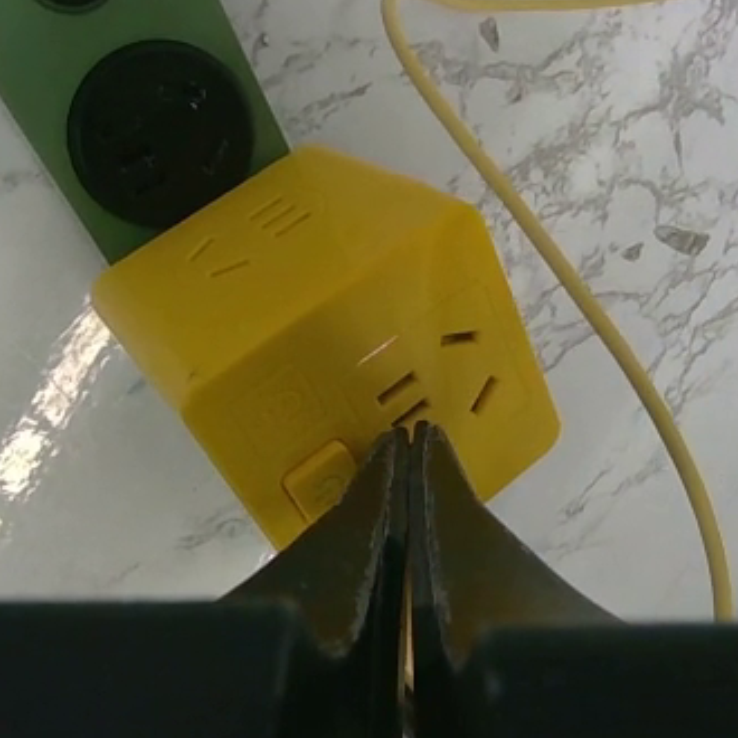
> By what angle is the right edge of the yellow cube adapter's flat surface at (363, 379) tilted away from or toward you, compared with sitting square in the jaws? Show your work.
Normal (right, down, forward): (0.48, 0.32, -0.81)
Line between the fingertips: (1.00, 0.00, -0.06)
Result: 32° away
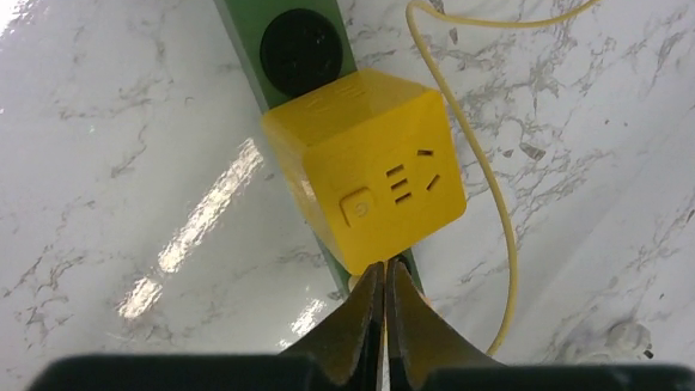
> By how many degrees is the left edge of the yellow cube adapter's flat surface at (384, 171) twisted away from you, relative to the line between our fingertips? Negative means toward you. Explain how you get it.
Normal (right, down, forward): (0.40, 0.36, -0.84)
Line between the fingertips: (1.00, -0.01, -0.09)
Result: -28
